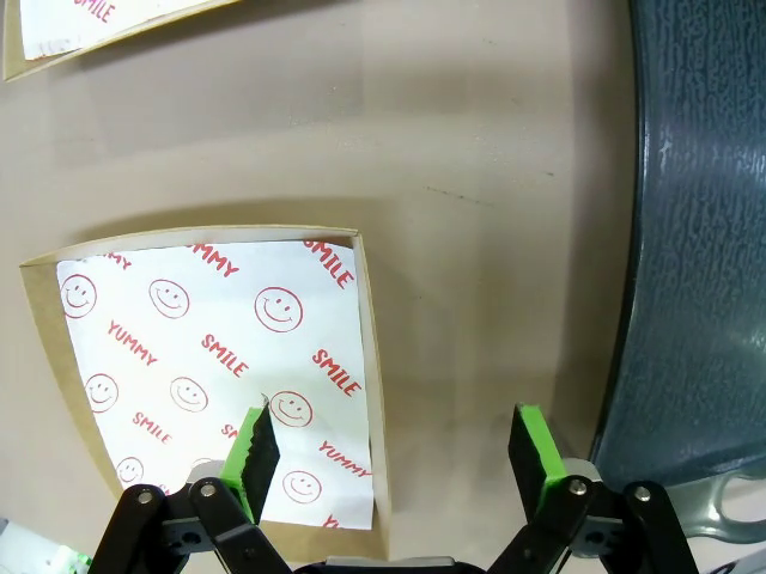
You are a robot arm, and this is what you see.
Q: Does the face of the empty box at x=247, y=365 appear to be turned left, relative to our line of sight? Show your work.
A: Normal (right, down, forward): x=-0.07, y=0.36, z=-0.93
Result: Yes
